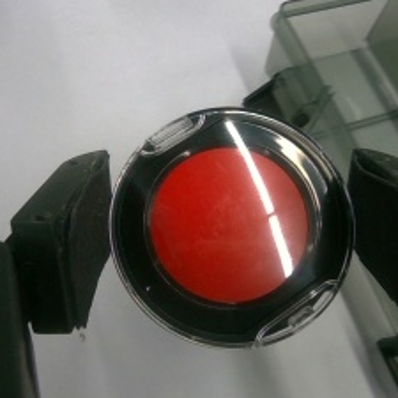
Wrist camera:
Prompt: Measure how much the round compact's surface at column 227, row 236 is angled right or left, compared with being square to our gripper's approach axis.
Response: Left by 1 degree

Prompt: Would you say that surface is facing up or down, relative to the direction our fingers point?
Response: Up

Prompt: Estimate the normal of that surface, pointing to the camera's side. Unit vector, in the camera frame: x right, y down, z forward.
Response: x=-0.01, y=-0.19, z=-0.98

